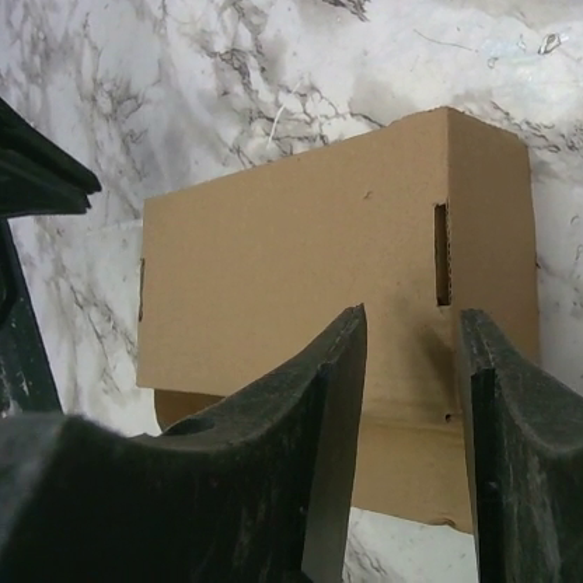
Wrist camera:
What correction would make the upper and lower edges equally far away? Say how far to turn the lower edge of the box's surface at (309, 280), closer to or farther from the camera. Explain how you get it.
Normal (right, down, forward): x=-0.77, y=-0.05, z=-0.64
Result: turn it farther from the camera by 5 degrees
